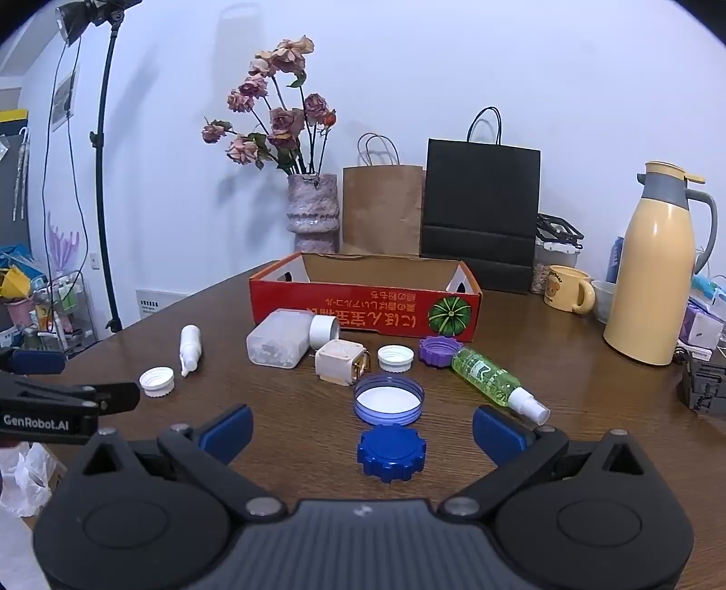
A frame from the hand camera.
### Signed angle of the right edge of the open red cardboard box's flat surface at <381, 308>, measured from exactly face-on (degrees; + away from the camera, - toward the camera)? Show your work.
Normal (right, down, forward): [-0.16, 0.34, -0.93]
Result: -7

